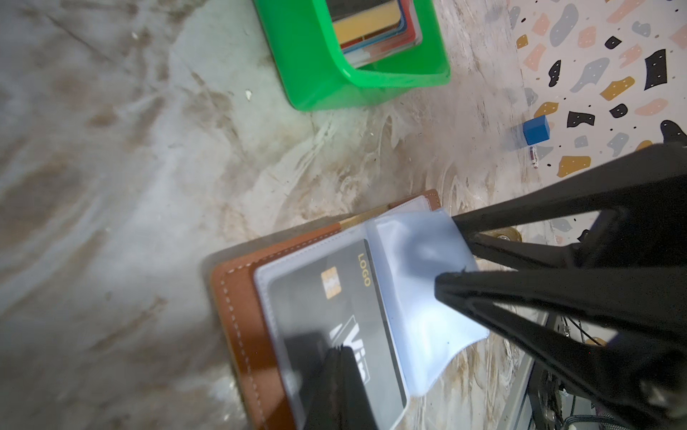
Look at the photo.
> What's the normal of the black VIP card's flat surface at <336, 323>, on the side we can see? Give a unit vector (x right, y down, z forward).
(0.64, -0.17, -0.75)
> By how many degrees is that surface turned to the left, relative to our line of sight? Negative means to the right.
-38
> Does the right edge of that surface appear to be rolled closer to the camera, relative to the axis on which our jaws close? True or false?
False
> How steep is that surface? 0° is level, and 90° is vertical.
1 degree
